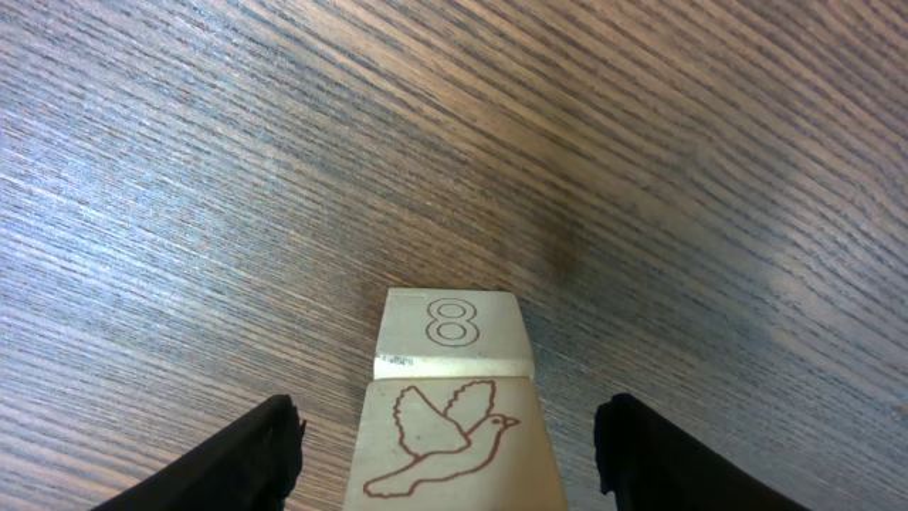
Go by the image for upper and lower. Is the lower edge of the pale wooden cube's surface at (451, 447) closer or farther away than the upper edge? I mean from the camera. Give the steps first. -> Normal (right, down, forward): x=0.02, y=-0.91, z=-0.42
Result: Closer.
